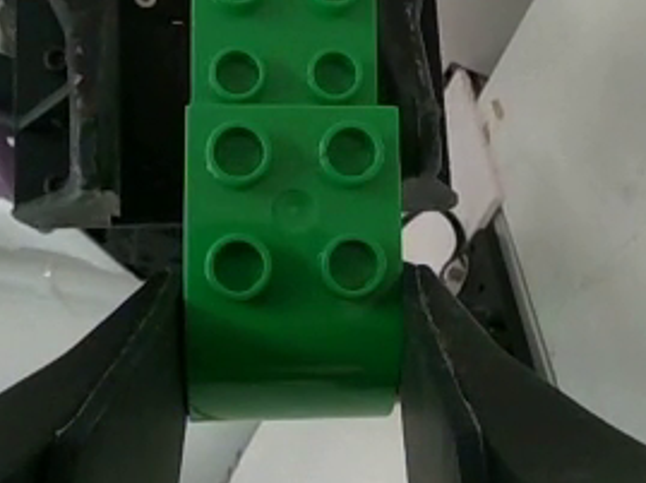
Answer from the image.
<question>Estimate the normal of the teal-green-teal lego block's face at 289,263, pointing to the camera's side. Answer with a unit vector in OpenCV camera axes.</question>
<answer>(0.02, -0.16, -0.99)</answer>
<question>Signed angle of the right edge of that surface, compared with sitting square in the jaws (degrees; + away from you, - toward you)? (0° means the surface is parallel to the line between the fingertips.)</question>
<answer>2</answer>
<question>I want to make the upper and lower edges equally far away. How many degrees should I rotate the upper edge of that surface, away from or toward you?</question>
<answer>Turn it toward me by 8 deg</answer>
